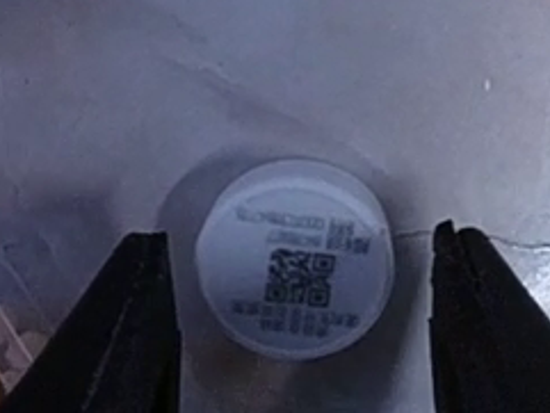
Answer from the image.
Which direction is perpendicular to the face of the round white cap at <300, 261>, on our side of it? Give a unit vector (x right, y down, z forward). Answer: (-0.10, 0.15, -0.98)
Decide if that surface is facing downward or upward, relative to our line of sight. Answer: downward
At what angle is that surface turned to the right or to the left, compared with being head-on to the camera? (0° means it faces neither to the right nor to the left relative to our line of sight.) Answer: 4° to the left
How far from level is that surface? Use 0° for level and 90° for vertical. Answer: 7°
